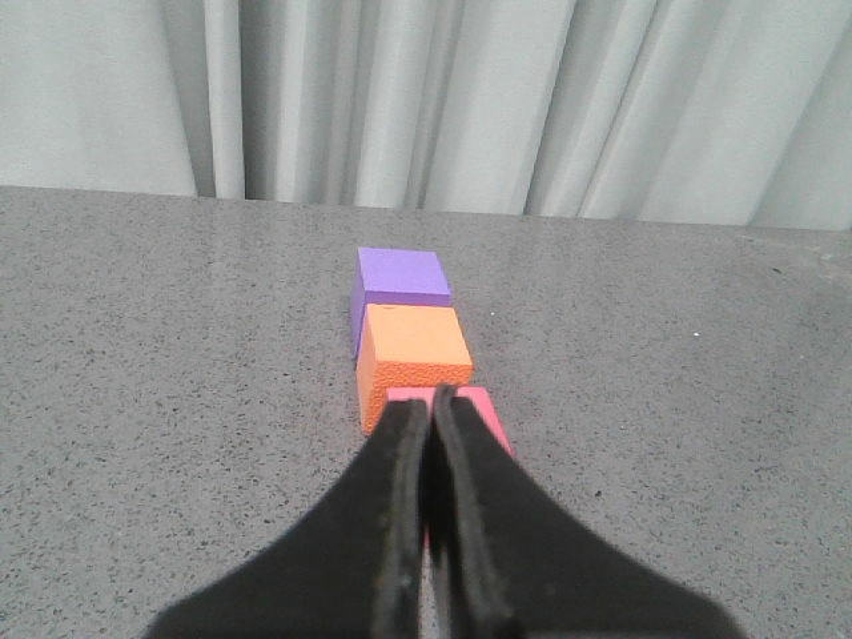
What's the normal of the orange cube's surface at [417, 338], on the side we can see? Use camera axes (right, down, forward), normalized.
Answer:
x=0.16, y=-0.82, z=-0.56
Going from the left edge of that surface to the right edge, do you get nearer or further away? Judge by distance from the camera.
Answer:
Further away.
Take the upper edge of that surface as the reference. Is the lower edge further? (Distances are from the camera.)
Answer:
No.
